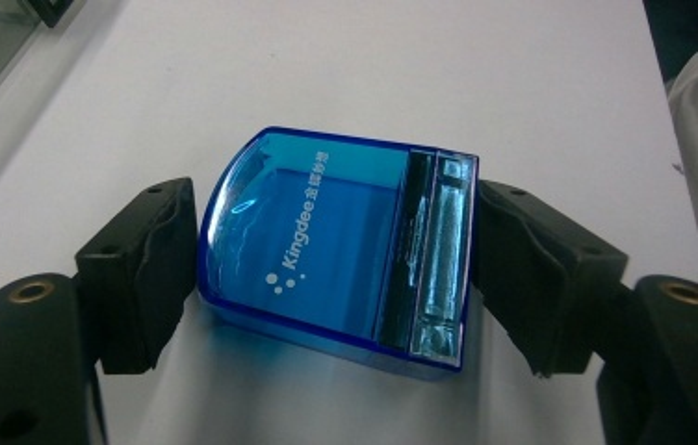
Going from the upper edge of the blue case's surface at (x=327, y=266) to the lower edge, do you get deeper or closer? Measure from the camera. closer
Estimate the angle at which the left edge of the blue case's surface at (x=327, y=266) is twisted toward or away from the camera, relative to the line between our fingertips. away by 6°
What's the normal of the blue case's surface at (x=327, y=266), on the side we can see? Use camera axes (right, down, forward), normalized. [-0.01, -0.49, -0.87]
